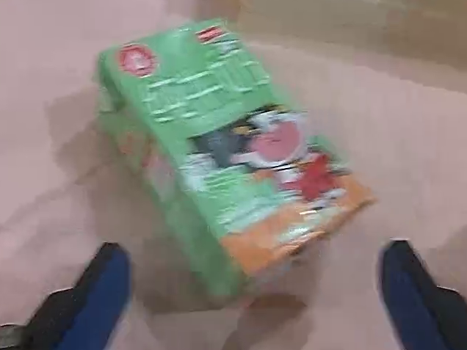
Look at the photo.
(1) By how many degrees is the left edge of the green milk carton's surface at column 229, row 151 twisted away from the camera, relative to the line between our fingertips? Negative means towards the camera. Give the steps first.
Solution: Normal (right, down, forward): x=0.21, y=-0.55, z=-0.81
Line between the fingertips: x=1.00, y=0.01, z=-0.03
Result: -13
